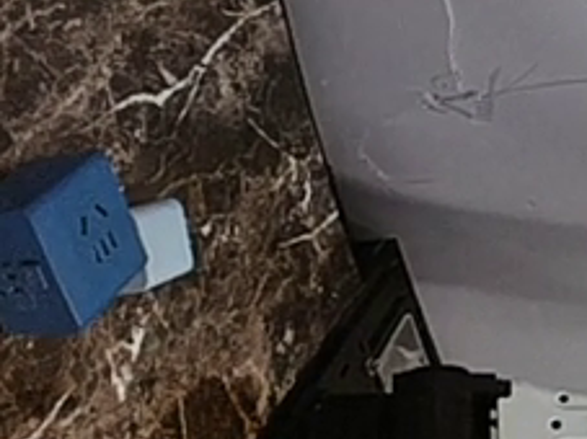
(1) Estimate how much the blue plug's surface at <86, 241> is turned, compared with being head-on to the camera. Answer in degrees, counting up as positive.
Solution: 6
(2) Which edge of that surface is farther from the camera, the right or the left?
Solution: the right edge
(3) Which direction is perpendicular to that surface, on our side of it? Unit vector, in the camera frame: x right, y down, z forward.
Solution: [0.84, -0.10, -0.54]
